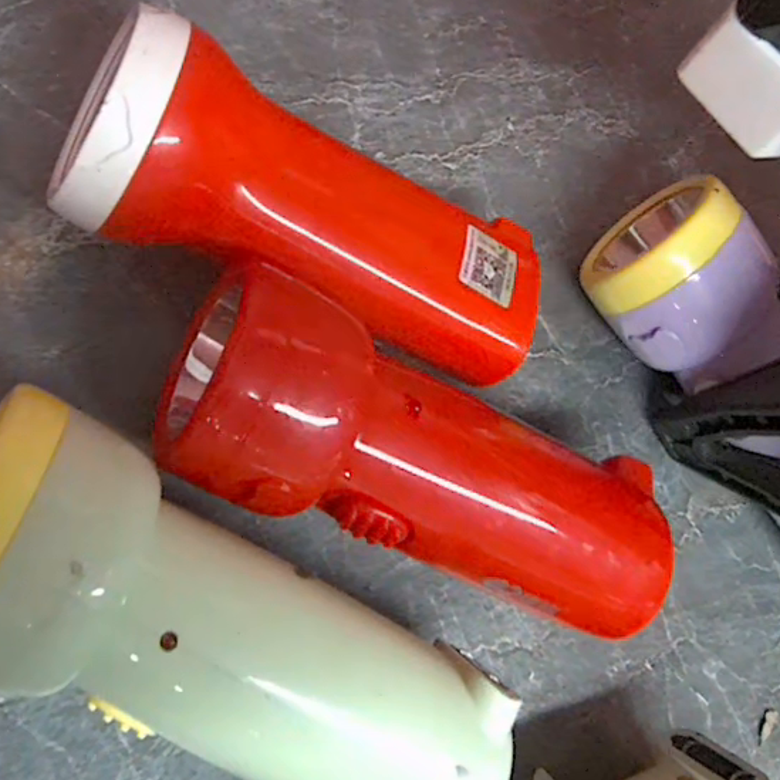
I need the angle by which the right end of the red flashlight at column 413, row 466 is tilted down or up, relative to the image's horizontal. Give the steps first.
Ends: right column 666, row 593; left column 182, row 351
Result: 27° down
